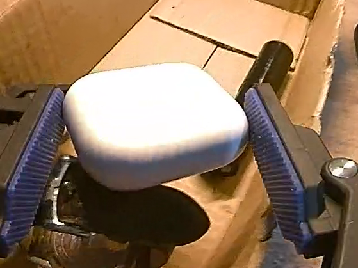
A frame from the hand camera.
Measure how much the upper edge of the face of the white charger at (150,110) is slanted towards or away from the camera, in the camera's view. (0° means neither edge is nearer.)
away by 37 degrees

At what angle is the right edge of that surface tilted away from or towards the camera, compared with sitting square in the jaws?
0 degrees

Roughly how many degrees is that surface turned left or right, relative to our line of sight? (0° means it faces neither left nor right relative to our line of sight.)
0 degrees

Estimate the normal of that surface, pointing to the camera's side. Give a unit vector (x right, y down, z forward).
(0.05, -0.56, -0.83)

